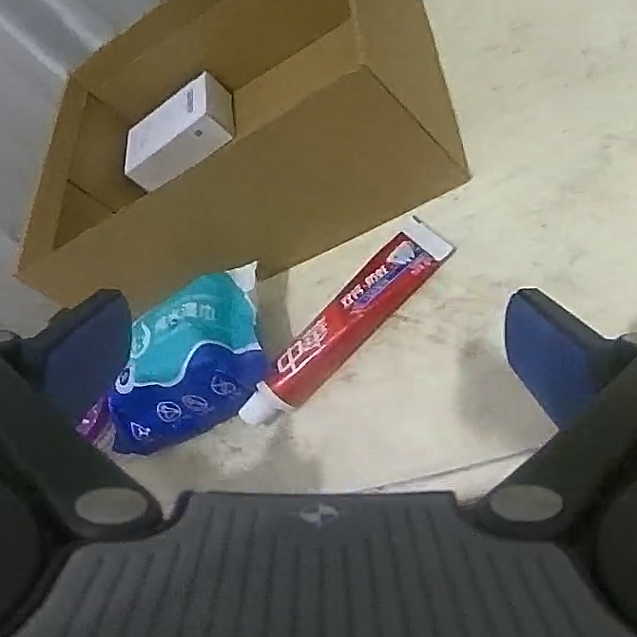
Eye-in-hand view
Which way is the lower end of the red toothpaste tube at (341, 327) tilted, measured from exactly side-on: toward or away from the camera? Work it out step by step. Ends: lower (246, 423); upper (433, 228)
Axis, upper to lower (right, down, forward): (-0.68, 0.72, 0.15)
Result: Away.
